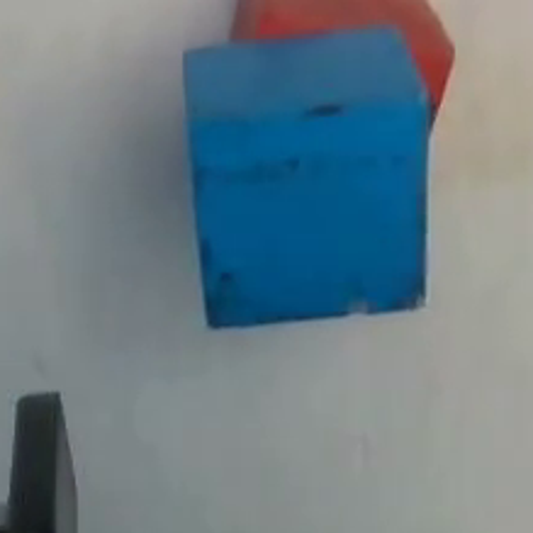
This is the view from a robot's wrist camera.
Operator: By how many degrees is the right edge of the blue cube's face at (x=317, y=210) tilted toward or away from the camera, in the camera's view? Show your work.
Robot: Normal (right, down, forward): [0.04, 0.40, -0.92]
Result: 4 degrees away from the camera.
